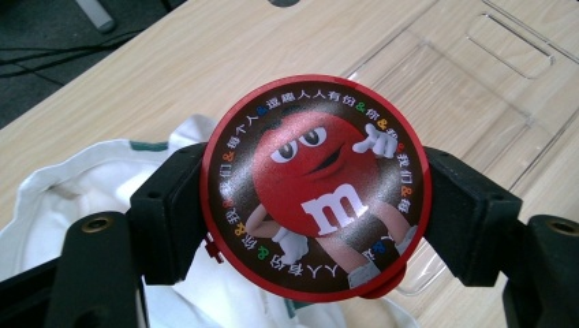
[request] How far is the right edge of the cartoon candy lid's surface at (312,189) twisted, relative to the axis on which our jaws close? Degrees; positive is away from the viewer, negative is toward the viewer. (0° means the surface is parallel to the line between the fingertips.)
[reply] 0
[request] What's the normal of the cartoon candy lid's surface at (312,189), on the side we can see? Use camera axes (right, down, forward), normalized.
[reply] x=0.01, y=-0.16, z=-0.99
